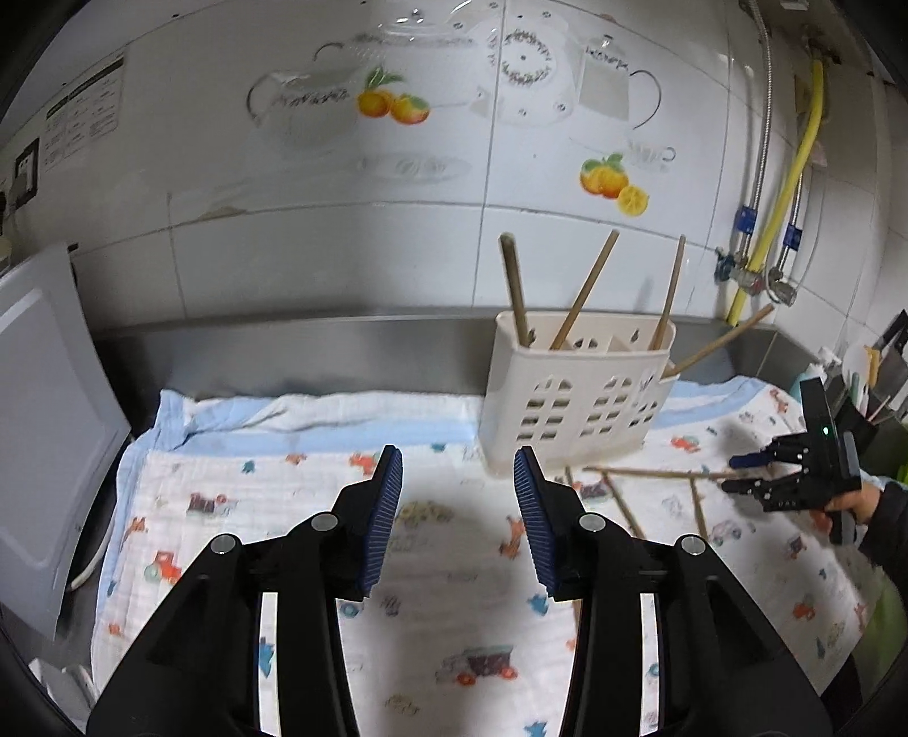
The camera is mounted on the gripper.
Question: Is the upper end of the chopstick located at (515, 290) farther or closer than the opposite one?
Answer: closer

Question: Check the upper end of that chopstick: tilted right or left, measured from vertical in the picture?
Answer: left

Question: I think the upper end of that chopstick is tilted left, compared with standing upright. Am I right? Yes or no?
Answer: yes

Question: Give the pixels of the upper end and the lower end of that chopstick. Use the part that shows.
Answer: (505, 232) and (524, 347)

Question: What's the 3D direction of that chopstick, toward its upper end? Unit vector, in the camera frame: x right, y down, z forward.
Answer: (-0.25, -0.58, -0.78)

